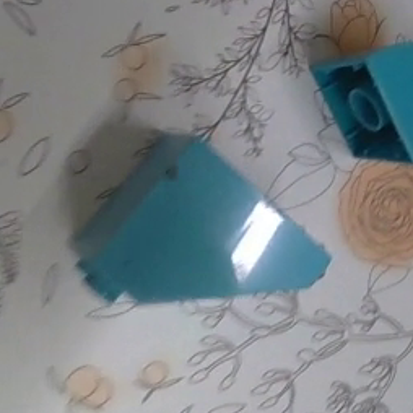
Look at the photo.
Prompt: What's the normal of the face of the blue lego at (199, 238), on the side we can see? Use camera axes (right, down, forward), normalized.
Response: x=0.30, y=0.12, z=-0.94

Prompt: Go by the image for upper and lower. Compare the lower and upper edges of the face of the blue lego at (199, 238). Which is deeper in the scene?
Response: Lower.

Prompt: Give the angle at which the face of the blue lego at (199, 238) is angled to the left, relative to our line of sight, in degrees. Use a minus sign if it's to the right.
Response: -17

